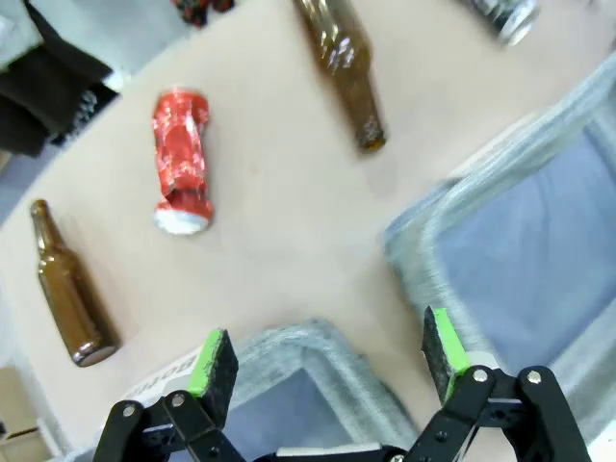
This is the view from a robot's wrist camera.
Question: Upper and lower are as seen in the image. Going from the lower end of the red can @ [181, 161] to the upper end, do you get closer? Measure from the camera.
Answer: no

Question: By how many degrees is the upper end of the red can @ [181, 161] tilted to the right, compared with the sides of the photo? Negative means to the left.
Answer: -3

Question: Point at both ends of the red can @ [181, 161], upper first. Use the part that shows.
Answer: [179, 87] and [186, 234]

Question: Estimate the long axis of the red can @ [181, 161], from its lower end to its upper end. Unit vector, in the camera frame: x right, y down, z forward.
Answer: (-0.15, -0.98, 0.12)

